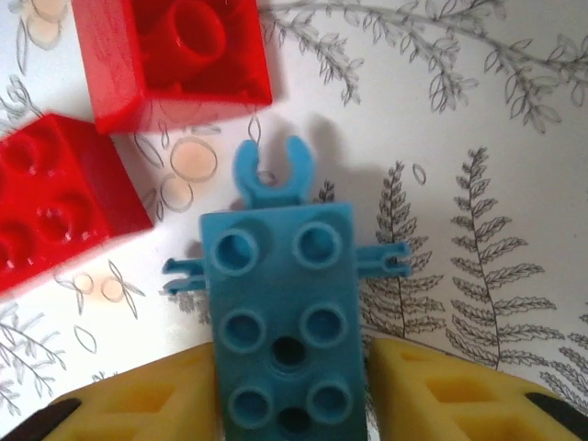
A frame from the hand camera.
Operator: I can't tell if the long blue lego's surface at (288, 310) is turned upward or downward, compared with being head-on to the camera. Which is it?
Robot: down
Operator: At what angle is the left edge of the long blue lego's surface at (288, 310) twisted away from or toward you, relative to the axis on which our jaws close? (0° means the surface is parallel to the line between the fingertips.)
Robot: 1° toward
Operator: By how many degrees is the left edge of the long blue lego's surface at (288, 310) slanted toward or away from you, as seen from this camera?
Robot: 0°
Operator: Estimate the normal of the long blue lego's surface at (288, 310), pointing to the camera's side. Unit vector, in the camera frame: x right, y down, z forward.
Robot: [0.01, 0.08, -1.00]
